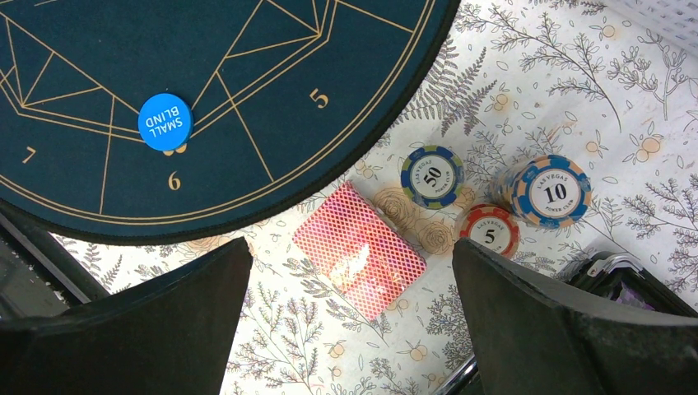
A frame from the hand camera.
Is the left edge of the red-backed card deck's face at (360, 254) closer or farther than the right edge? farther
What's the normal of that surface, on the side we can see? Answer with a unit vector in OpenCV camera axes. (-0.17, 0.02, -0.98)
